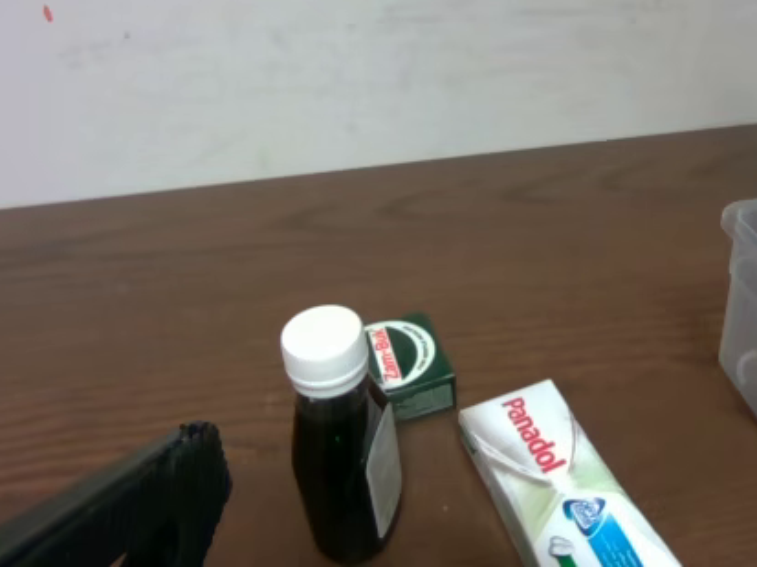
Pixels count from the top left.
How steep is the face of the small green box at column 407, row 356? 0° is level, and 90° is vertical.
3 deg

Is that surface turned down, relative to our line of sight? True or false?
false

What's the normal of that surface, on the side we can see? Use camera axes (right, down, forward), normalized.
x=-0.10, y=-0.80, z=-0.59

